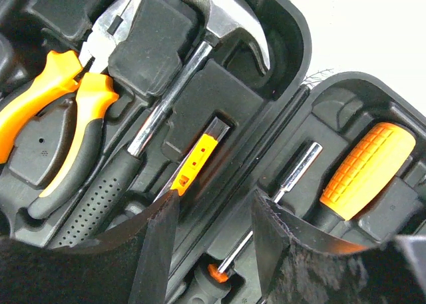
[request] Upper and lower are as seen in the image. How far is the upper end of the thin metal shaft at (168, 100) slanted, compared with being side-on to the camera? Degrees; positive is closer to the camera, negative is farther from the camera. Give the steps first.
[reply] Ends: upper (208, 43); lower (131, 155)
Axis, lower to upper (right, down, forward): [0.59, -0.80, -0.12]
Result: 4
